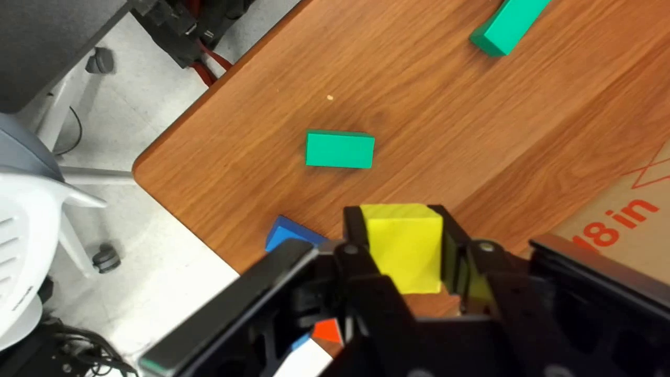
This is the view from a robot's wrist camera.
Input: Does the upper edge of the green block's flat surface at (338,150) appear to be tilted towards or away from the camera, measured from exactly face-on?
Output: towards
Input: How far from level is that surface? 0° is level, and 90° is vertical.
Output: 3°
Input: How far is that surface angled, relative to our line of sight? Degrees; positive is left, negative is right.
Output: -2
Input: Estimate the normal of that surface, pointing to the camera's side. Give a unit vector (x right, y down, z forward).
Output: x=0.03, y=0.30, z=-0.95
